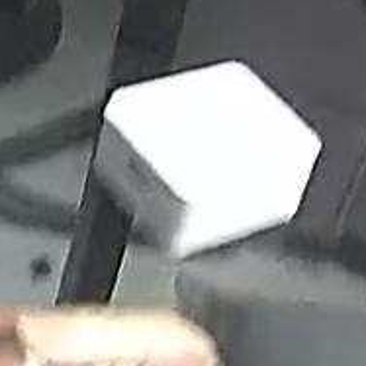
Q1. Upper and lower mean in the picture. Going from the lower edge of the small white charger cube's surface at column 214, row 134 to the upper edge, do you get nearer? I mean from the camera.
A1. No

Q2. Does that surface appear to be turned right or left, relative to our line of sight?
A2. Right

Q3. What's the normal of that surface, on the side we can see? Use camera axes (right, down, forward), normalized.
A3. [0.25, -0.71, -0.66]

